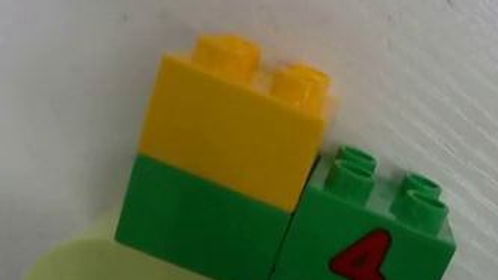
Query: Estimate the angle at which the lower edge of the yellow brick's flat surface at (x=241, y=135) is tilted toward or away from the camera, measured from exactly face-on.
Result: 10° away
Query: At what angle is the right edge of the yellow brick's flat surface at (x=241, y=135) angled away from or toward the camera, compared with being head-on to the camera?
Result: 13° toward
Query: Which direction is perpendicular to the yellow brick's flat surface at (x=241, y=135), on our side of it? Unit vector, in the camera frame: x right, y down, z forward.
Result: (-0.20, 0.17, -0.96)
